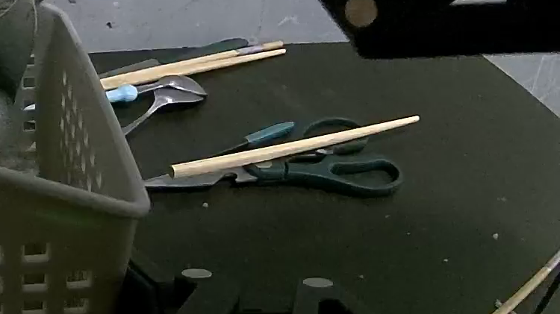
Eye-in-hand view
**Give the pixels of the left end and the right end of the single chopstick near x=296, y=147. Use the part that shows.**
x=170, y=174 and x=419, y=118

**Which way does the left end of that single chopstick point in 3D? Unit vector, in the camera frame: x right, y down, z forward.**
x=-0.78, y=0.16, z=-0.60

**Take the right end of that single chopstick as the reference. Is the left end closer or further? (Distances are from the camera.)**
closer

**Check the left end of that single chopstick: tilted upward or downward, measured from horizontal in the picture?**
down

